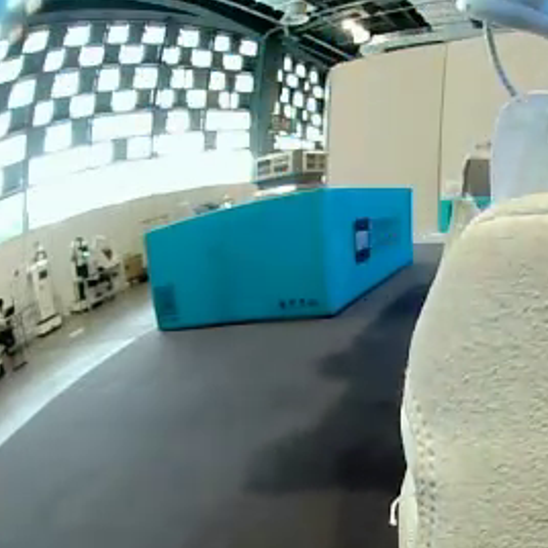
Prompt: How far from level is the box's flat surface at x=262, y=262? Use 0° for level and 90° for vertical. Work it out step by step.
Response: Normal (right, down, forward): [-0.50, 0.24, -0.83]
Up: [-0.16, -0.98, -0.14]
Result: 88 degrees

